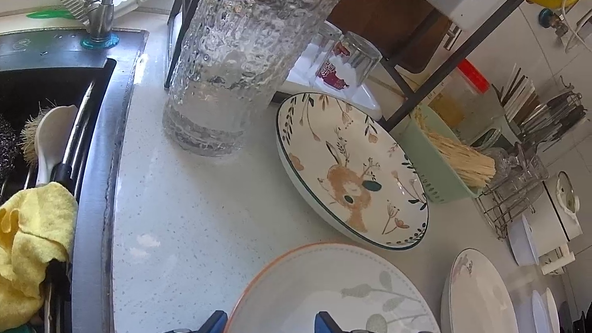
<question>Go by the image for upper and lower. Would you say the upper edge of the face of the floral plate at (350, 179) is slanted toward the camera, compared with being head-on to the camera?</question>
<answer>no</answer>
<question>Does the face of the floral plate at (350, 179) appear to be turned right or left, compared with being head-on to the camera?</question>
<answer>right</answer>
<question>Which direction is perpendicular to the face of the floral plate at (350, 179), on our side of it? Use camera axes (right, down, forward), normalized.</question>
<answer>x=0.48, y=-0.60, z=-0.64</answer>
